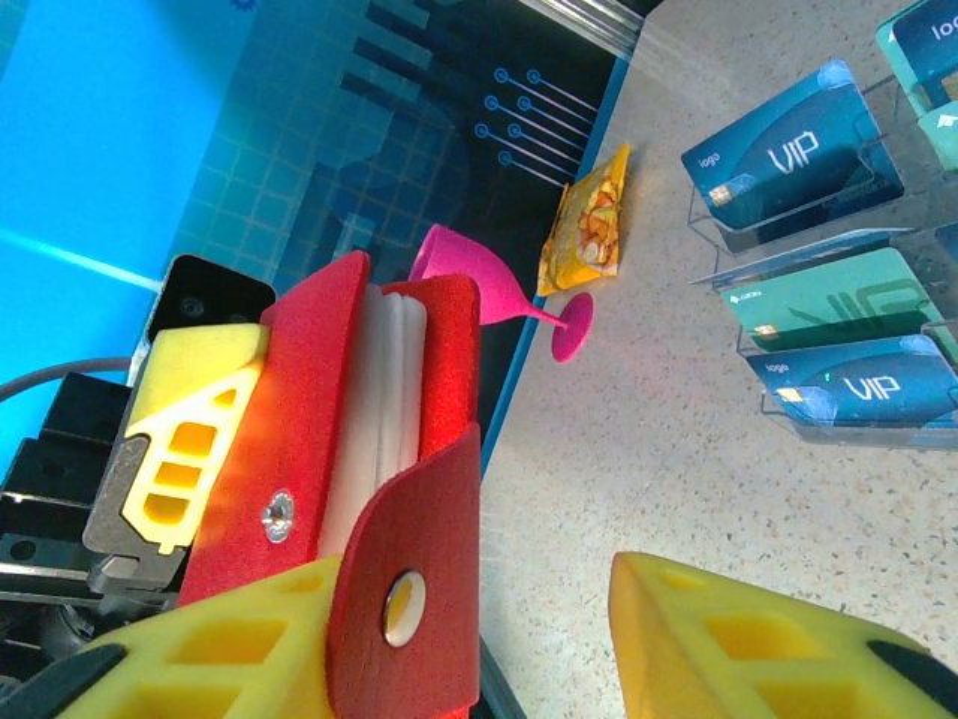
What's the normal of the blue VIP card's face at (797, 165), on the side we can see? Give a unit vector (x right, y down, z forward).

(-0.80, 0.49, -0.34)

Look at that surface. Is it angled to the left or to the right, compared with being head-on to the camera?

left

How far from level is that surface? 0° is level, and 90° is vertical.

49°

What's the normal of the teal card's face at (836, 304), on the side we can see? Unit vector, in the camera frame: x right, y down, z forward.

(-0.68, 0.66, -0.30)

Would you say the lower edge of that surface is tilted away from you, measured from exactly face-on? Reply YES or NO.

YES

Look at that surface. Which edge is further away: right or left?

left

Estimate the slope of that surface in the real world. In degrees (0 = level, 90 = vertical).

61°

